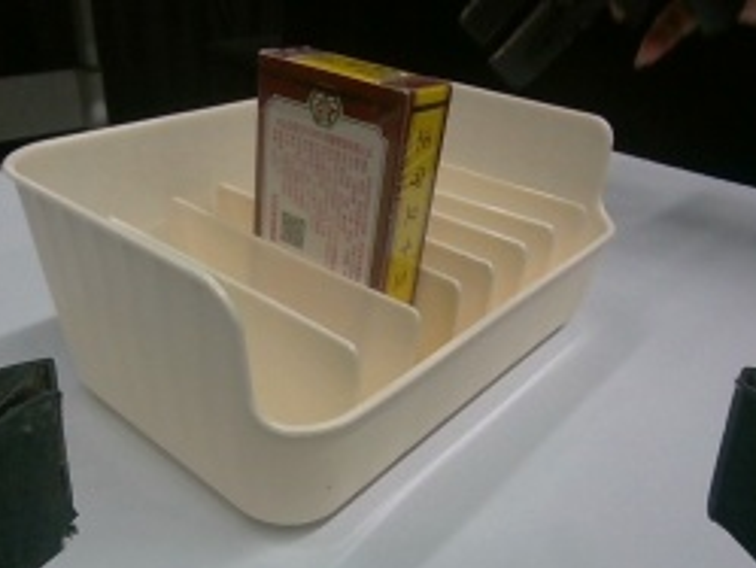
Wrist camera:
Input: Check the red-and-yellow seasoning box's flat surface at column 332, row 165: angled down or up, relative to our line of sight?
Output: Down.
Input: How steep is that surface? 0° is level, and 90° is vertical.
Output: 86°.
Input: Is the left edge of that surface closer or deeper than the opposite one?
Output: Deeper.
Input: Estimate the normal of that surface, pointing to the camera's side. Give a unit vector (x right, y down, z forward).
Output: x=-0.59, y=0.27, z=-0.76
